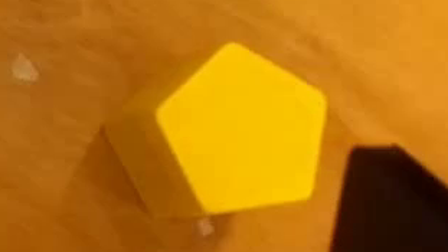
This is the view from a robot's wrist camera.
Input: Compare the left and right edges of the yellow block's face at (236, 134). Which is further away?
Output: Right
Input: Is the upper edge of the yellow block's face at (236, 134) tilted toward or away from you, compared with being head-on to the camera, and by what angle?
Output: Away by 6°
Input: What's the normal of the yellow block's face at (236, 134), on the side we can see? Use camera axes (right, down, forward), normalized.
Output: [0.35, -0.11, -0.93]
